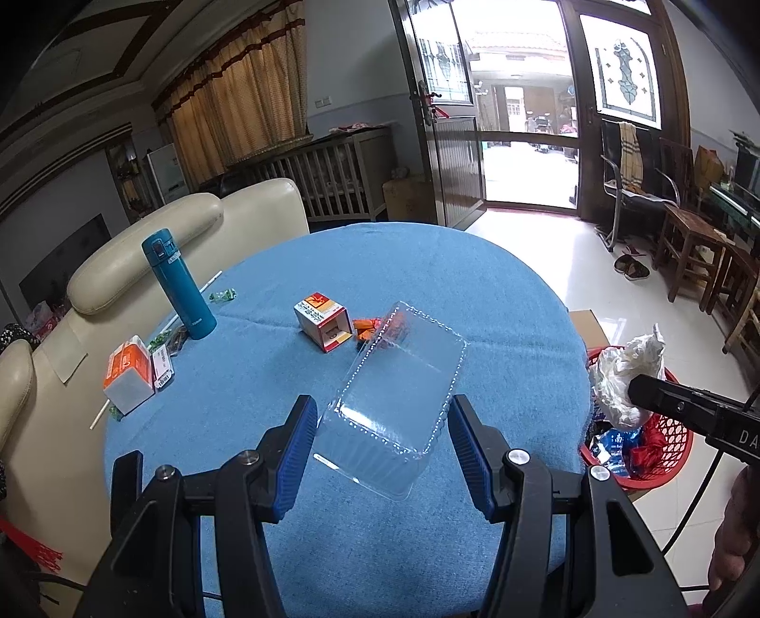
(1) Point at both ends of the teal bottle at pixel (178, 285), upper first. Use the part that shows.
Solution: (154, 233) and (207, 335)
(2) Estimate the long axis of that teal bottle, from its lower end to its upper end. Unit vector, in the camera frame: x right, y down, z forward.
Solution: [-0.16, -0.80, -0.58]
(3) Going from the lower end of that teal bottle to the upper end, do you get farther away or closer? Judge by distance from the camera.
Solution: Closer.
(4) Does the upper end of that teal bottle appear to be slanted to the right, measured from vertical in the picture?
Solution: No.
